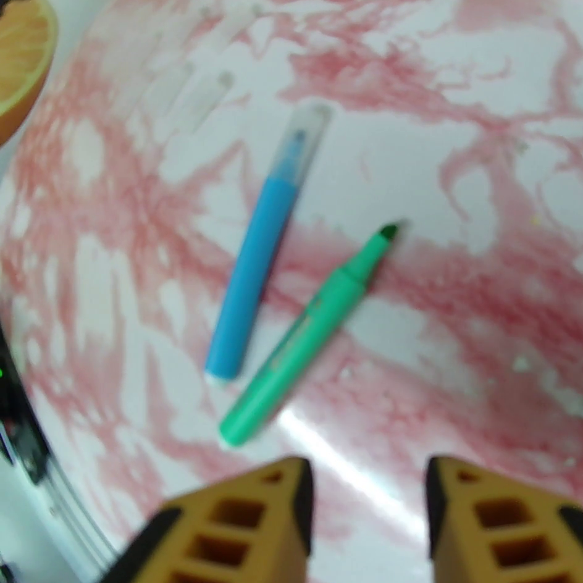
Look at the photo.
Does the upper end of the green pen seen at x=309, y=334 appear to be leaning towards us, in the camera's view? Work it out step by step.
Ends: upper x=396, y=224; lower x=225, y=442
Axis, lower to upper (right, down, forward): (0.60, -0.78, -0.21)
Result: Yep
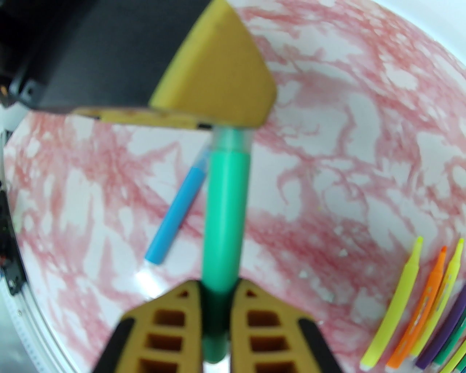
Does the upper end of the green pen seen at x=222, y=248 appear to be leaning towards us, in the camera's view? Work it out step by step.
Ends: upper x=233, y=127; lower x=210, y=362
Axis, lower to upper (right, down, forward): (0.09, -0.99, -0.12)
Result: Yep
